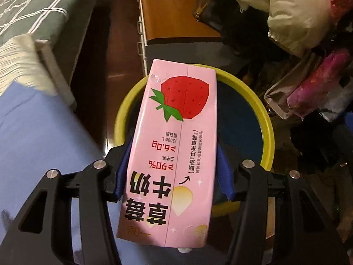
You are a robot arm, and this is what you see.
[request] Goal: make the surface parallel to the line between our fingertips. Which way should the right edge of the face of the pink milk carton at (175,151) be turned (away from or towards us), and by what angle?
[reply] Turn it towards us by 3°
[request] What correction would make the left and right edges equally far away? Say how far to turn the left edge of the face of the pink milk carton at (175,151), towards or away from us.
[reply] Turn it away from us by 5°
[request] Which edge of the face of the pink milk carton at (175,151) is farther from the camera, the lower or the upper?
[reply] Upper
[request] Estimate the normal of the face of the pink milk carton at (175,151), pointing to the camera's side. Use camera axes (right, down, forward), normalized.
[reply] [0.10, -0.30, -0.95]
